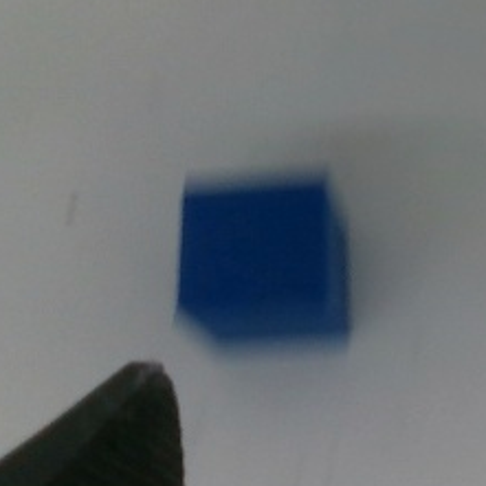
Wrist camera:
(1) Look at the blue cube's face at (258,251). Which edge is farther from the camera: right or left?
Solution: left
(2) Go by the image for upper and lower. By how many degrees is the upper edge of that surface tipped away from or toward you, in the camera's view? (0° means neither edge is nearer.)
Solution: 22 deg away
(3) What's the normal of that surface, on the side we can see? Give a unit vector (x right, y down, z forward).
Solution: [-0.26, -0.37, -0.89]
